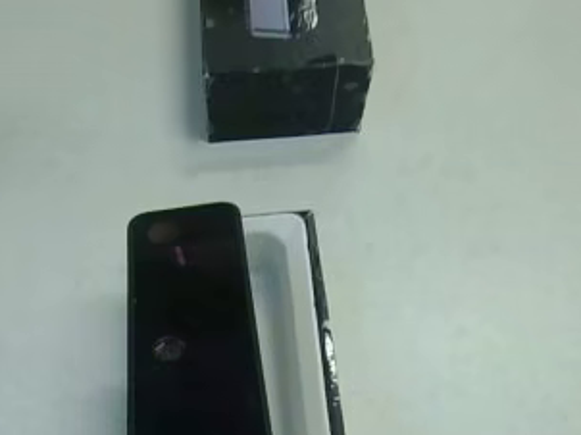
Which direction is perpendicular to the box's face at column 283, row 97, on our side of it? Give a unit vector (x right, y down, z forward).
[0.09, 0.71, -0.70]
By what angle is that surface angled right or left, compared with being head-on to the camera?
Right by 6°
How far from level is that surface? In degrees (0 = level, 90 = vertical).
86°
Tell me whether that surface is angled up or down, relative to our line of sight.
Down
